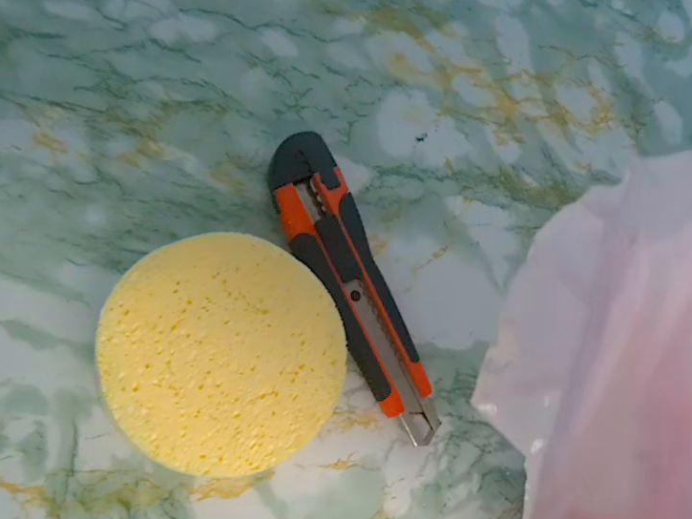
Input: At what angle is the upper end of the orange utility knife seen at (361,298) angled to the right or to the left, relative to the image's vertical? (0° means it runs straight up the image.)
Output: left by 25 deg
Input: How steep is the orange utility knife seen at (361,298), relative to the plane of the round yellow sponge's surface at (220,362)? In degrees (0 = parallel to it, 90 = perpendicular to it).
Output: 4 deg
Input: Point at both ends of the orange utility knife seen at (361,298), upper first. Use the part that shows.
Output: (286,138) and (428,442)
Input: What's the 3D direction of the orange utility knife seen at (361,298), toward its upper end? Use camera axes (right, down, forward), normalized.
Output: x=-0.43, y=-0.90, z=0.04
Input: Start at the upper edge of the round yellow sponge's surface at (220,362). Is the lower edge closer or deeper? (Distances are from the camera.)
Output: closer
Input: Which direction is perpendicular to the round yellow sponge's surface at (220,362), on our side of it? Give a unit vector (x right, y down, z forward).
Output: x=0.29, y=-0.27, z=-0.92
